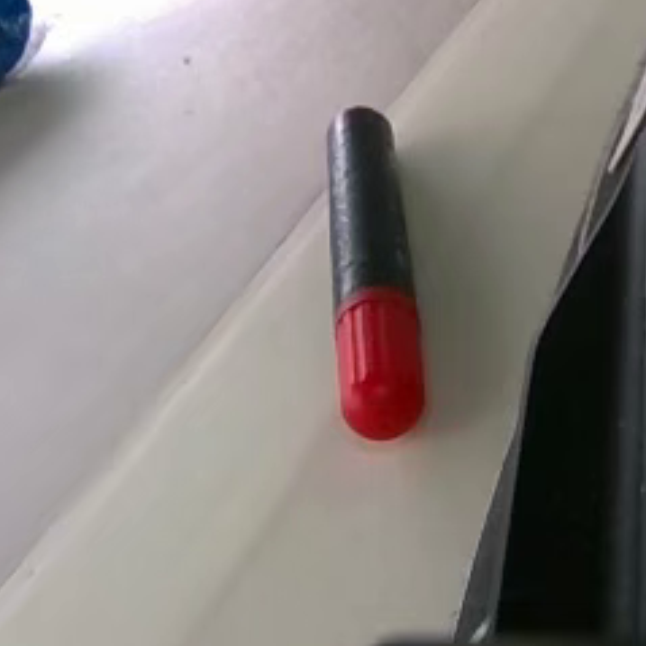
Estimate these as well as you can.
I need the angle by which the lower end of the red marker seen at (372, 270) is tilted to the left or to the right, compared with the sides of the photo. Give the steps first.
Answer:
Ends: lower (391, 438); upper (354, 108)
Result: 6° right
